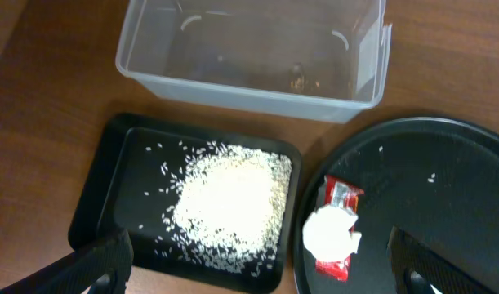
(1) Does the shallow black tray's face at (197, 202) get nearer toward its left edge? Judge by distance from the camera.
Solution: No
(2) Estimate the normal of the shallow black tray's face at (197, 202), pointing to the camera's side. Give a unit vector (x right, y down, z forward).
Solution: [-0.09, -0.22, -0.97]
